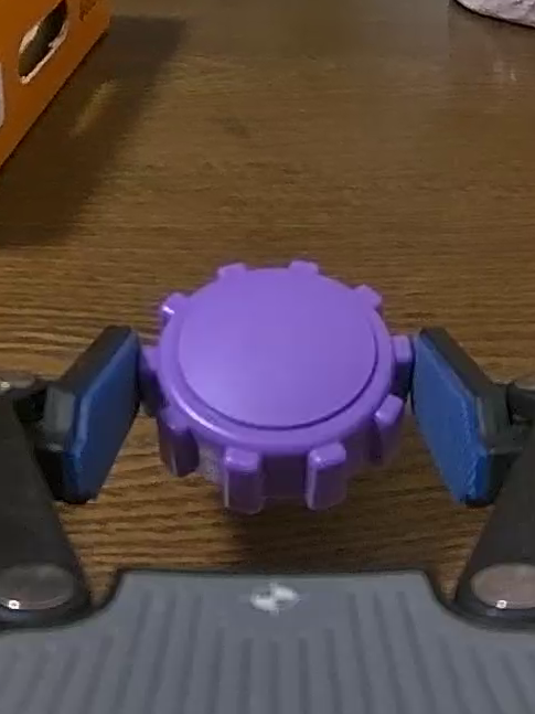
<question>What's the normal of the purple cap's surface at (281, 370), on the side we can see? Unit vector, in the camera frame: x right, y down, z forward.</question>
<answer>x=0.03, y=-0.62, z=-0.78</answer>
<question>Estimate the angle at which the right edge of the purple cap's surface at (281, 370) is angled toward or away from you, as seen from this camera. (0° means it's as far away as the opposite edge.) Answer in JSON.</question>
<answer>{"direction": "away", "degrees": 3}</answer>
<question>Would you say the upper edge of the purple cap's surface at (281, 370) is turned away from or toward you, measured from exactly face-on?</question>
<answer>away</answer>
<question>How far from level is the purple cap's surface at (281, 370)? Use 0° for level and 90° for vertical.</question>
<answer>9 degrees</answer>
